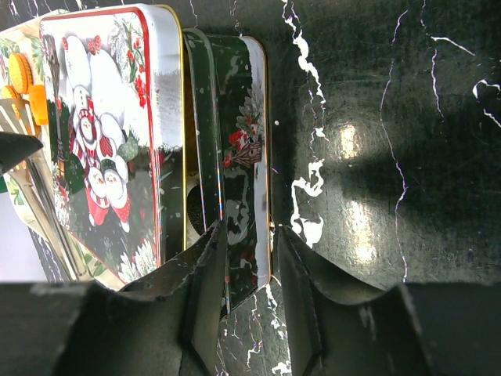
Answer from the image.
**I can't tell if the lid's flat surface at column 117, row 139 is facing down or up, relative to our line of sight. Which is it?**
Down

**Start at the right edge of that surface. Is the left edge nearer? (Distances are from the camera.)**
Nope

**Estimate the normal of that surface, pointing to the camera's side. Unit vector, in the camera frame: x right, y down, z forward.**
x=-0.68, y=0.21, z=-0.70

